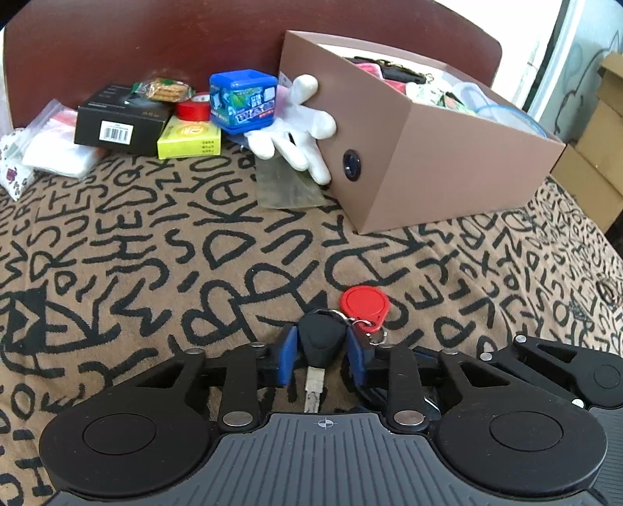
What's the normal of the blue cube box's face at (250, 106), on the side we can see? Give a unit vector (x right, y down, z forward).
[0.66, 0.59, -0.47]
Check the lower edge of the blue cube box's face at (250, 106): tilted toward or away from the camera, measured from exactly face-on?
Away from the camera.
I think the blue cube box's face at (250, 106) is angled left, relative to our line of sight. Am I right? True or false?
False.
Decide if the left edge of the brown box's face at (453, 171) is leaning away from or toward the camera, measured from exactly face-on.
Toward the camera.
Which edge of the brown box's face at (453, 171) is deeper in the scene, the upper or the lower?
The lower edge.
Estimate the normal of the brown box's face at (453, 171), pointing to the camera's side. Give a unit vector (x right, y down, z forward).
[0.36, 0.76, -0.54]
